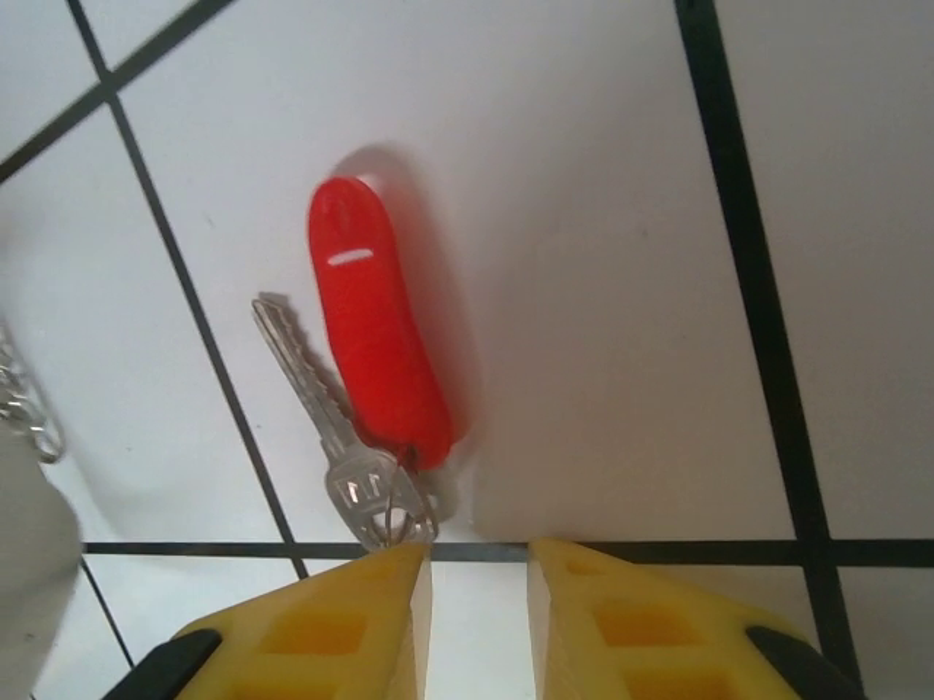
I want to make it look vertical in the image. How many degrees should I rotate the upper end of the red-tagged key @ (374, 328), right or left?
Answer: Turn it right by 15°
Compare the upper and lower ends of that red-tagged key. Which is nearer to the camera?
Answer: Upper
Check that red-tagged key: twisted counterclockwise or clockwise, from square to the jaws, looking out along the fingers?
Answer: Counterclockwise
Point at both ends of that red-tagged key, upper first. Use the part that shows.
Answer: (334, 178) and (413, 473)
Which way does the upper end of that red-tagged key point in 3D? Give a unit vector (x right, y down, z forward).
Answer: x=-0.22, y=-0.95, z=-0.20
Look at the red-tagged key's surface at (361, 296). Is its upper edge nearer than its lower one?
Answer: Yes
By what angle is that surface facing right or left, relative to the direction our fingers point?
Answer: Left by 31°
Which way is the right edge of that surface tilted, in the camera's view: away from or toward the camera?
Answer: Toward
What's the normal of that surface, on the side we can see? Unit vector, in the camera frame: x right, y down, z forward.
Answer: x=-0.52, y=0.28, z=-0.81
